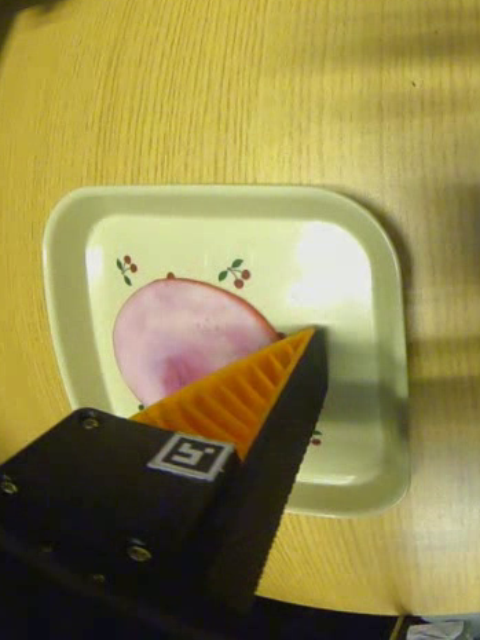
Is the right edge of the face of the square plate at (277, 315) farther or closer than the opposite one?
closer
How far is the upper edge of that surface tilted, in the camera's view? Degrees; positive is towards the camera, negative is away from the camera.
15
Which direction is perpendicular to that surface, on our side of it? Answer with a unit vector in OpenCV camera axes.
(-0.41, 0.25, -0.88)
